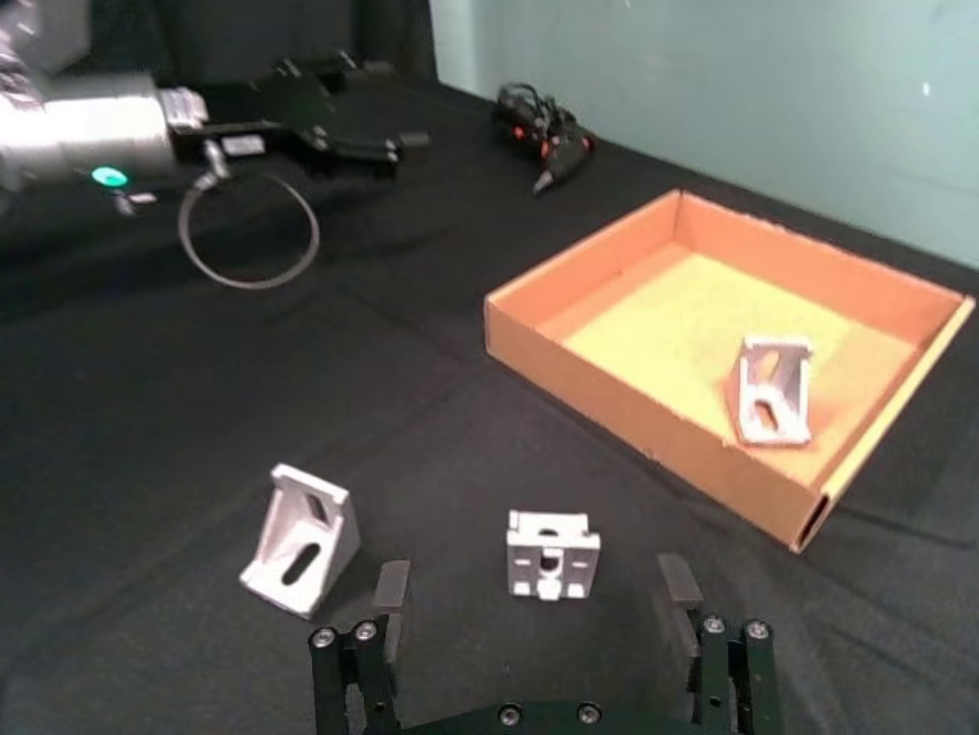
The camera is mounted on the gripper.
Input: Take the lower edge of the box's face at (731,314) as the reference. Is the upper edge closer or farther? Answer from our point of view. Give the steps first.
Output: Normal (right, down, forward): [0.00, -0.75, -0.67]
Result: farther
